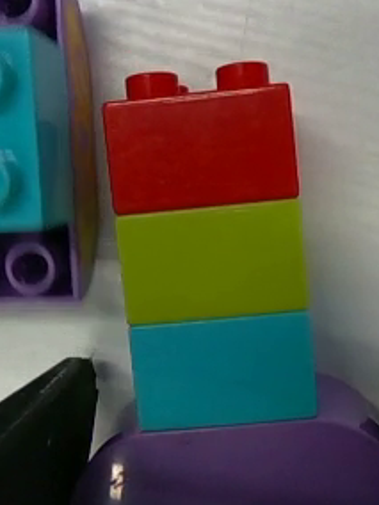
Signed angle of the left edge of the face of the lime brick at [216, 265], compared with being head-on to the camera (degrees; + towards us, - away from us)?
-4
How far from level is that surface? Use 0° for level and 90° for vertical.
2 degrees
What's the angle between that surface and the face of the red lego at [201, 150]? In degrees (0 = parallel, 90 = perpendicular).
1 degree
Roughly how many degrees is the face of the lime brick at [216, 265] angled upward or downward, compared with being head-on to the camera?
5 degrees down
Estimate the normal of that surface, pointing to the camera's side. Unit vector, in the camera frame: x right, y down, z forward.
x=-0.11, y=0.06, z=-0.99
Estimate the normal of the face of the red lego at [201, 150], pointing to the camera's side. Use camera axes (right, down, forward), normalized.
x=-0.10, y=0.05, z=-0.99
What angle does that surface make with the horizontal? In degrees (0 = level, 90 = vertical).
3 degrees
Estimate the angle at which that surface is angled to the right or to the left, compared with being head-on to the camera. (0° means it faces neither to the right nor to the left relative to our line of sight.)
5 degrees left
